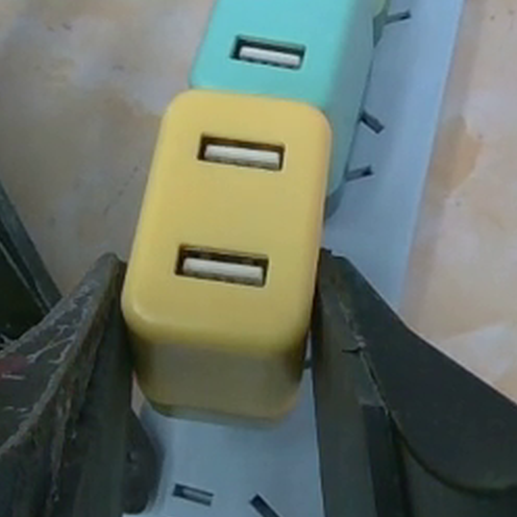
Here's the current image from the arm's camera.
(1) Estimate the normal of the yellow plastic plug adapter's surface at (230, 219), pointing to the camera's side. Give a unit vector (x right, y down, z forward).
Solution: [0.02, -0.39, -0.92]
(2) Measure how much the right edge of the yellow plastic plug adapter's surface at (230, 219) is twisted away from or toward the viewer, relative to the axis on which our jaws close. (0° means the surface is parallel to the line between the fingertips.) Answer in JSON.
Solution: {"direction": "none", "degrees": 0}
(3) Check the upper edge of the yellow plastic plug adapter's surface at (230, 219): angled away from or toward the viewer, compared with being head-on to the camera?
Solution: away
